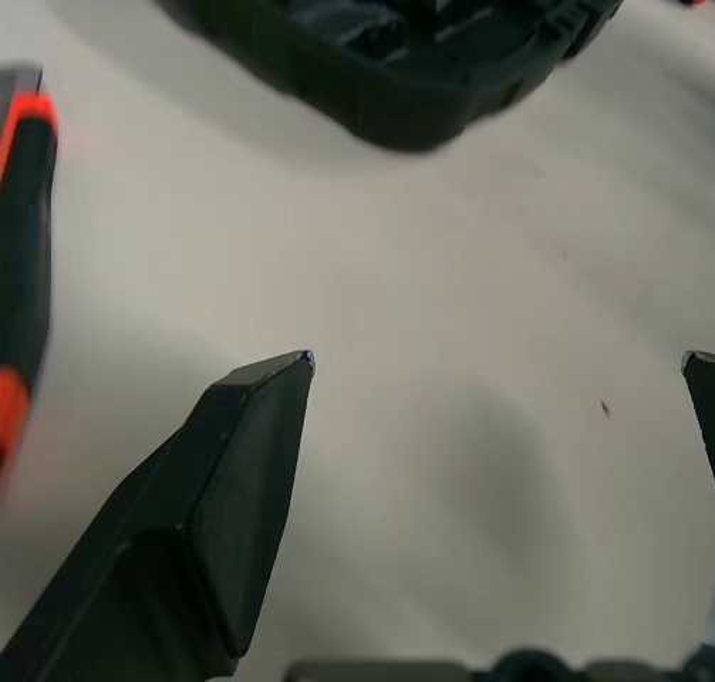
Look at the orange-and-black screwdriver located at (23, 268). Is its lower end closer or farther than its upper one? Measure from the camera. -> closer
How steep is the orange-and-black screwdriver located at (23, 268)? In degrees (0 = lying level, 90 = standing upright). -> 2 degrees
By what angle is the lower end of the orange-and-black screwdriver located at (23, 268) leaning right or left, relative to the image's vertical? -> 3 degrees left
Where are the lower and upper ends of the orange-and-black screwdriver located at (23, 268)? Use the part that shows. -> (15, 462) and (32, 65)
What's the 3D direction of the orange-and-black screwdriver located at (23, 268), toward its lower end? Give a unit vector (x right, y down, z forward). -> x=0.22, y=0.85, z=-0.47
